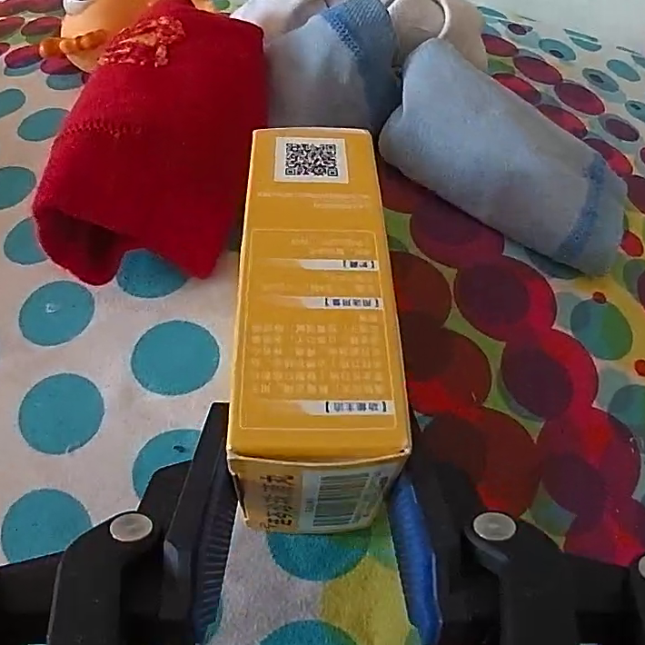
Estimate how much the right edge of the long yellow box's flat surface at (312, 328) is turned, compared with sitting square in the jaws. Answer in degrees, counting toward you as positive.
1
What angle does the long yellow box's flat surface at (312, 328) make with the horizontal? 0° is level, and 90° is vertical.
5 deg.
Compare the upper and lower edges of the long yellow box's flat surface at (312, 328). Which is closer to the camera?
Lower.
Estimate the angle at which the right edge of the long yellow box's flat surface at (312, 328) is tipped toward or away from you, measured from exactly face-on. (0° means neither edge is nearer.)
1 deg toward.
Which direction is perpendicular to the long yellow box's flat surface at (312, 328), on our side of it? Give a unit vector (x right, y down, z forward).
x=0.01, y=-0.56, z=-0.83
